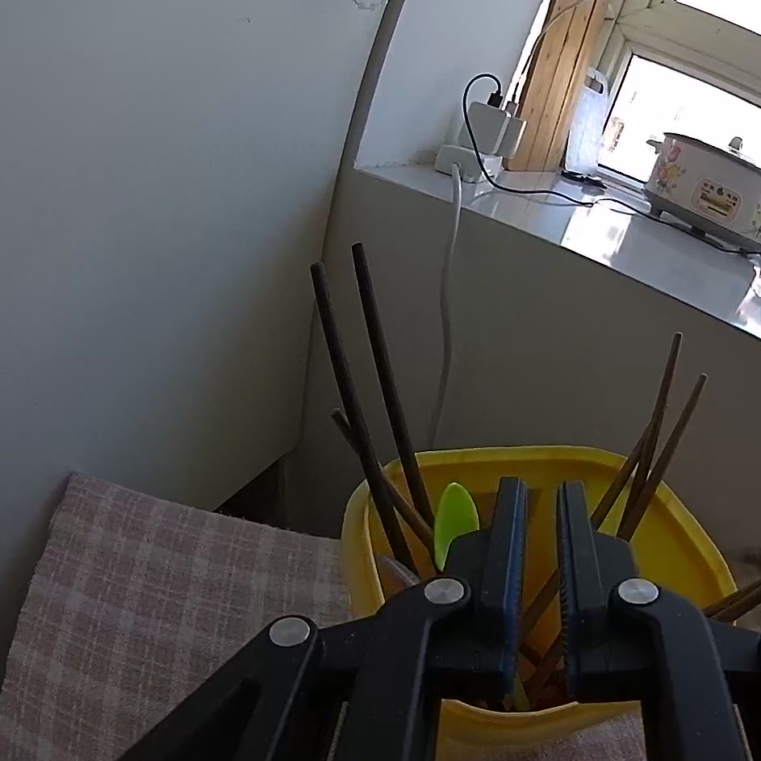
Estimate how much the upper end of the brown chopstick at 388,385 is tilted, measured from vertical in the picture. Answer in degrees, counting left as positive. 14
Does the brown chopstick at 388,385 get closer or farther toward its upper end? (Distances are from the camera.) Closer
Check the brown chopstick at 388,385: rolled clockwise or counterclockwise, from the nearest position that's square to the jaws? Counterclockwise
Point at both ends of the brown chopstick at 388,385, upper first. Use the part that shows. 357,243 and 428,525
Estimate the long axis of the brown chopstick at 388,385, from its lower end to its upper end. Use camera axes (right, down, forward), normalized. [-0.24, -0.95, -0.19]
